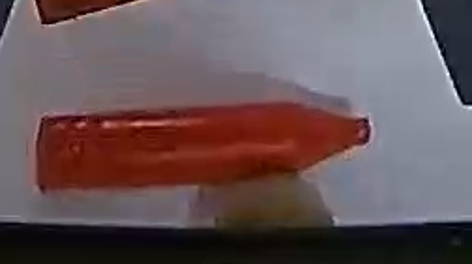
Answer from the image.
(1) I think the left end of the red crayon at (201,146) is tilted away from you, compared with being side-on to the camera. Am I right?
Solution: no
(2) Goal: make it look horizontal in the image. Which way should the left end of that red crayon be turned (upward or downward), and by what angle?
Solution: turn it up by 5 degrees
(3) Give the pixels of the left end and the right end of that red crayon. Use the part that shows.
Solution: (34,156) and (368,130)
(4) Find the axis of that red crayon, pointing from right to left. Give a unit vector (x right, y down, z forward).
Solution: (-0.98, 0.09, -0.19)
